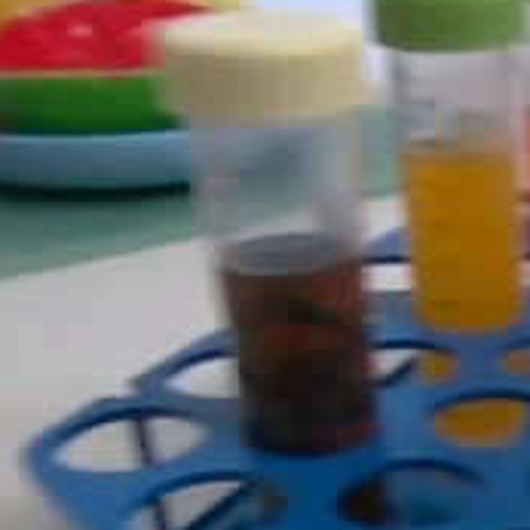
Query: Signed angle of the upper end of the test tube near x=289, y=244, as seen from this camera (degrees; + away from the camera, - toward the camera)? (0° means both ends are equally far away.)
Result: -21
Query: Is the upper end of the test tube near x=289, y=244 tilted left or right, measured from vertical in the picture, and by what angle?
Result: Left by 7 degrees.
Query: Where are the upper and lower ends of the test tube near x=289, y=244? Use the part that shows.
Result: x=262, y=13 and x=313, y=453
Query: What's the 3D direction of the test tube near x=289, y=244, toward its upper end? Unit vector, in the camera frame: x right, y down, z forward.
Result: [-0.08, -0.93, -0.36]
